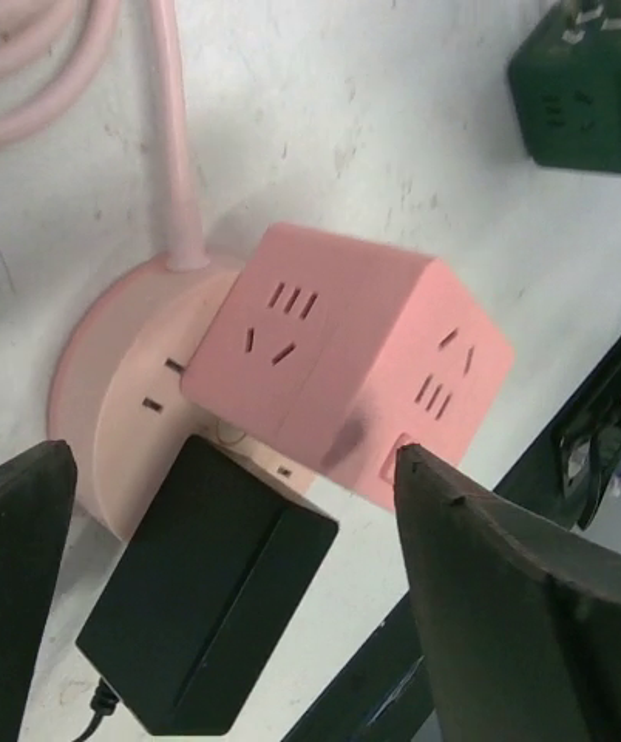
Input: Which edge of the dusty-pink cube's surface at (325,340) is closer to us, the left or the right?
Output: Right
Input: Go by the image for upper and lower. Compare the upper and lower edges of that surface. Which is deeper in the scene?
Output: Upper
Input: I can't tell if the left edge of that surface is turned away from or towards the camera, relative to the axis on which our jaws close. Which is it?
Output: Away
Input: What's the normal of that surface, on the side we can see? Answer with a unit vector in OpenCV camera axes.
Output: x=-0.54, y=-0.37, z=-0.76
